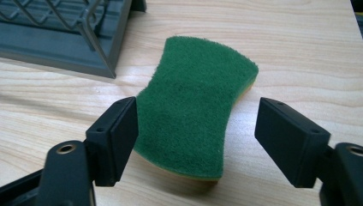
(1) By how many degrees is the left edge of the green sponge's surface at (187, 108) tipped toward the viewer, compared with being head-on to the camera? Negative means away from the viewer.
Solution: 0
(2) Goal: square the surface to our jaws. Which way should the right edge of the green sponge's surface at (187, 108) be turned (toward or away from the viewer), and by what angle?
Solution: turn it away from the viewer by 2°
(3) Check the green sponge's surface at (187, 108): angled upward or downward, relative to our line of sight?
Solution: upward
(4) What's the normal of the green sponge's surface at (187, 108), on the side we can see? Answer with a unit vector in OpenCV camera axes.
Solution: [-0.03, -0.44, -0.90]
